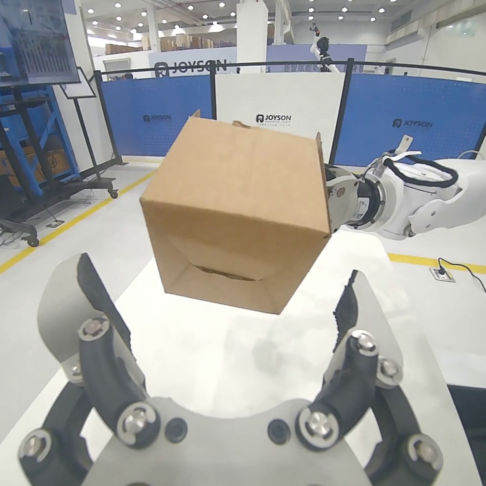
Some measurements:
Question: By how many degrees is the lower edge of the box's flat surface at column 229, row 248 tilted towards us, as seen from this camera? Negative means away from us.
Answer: -51

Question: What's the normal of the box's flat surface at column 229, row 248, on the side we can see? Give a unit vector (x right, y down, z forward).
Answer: (-0.13, 0.75, -0.65)

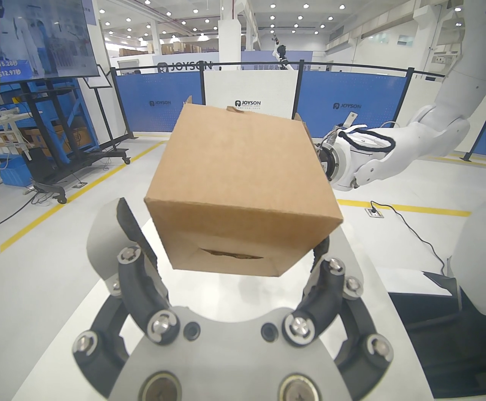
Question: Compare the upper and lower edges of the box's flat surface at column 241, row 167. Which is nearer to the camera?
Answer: The lower edge

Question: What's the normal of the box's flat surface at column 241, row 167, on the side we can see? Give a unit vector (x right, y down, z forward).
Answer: (0.11, -0.63, -0.77)

